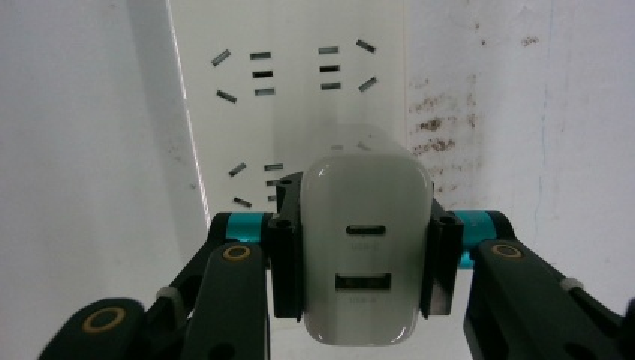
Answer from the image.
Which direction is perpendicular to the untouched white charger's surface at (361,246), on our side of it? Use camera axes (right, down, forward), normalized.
x=0.03, y=0.27, z=-0.96
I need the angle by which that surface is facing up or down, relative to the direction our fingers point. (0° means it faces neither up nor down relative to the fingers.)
Up by 2°.
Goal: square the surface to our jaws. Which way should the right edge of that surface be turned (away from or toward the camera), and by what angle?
Turn it toward the camera by 1°.
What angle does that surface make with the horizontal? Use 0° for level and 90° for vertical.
4°.
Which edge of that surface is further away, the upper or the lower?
Lower.
